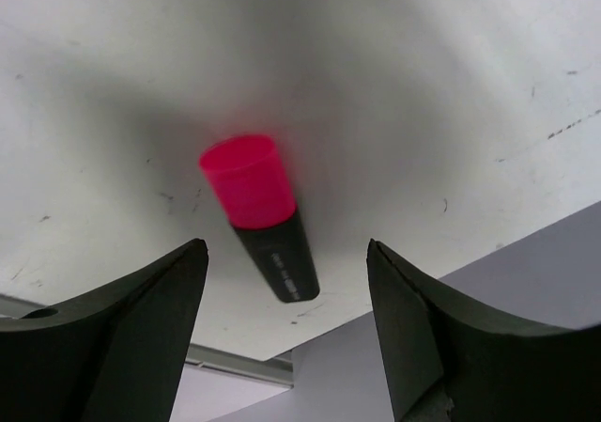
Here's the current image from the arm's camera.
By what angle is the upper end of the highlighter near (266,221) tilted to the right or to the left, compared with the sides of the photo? 25 degrees left
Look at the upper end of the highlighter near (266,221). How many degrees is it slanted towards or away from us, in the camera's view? 51 degrees towards
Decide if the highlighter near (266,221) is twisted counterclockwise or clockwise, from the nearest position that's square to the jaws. CCW
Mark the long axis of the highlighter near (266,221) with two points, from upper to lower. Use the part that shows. (228,139) and (304,303)
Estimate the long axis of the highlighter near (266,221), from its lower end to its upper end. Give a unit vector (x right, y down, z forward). x=-0.22, y=-0.63, z=-0.74
